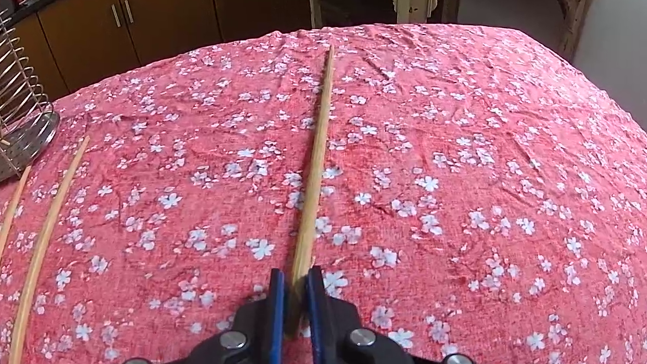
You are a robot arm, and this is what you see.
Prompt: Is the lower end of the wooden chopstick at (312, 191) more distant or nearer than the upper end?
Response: Nearer

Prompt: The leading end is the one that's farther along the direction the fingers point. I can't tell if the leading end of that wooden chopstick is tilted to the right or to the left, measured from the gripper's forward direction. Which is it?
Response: Right

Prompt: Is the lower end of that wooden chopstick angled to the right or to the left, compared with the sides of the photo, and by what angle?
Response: 9 degrees left

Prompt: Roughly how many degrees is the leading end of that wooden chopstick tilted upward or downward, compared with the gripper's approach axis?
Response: 34 degrees up

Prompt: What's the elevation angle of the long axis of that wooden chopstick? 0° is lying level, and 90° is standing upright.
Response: 2 degrees

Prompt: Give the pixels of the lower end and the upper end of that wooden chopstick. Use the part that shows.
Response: (288, 337) and (333, 45)

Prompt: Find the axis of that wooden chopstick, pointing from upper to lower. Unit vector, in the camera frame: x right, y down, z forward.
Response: [-0.09, 0.70, -0.71]

